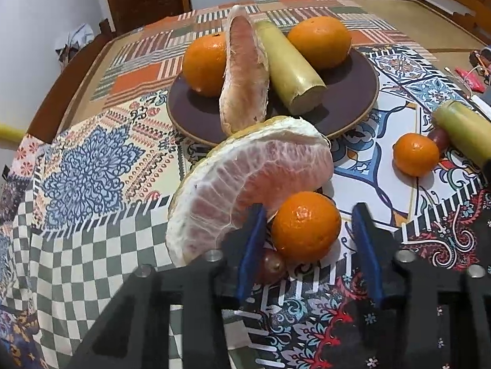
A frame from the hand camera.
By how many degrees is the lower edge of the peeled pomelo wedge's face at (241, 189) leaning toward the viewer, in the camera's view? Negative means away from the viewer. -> -4
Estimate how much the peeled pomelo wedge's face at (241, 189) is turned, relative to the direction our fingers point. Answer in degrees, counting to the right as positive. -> 22
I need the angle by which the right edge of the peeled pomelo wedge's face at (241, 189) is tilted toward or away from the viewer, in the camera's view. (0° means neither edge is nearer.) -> away by 5 degrees
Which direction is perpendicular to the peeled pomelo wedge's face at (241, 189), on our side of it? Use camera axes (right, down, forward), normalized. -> (0.10, 0.04, -0.99)
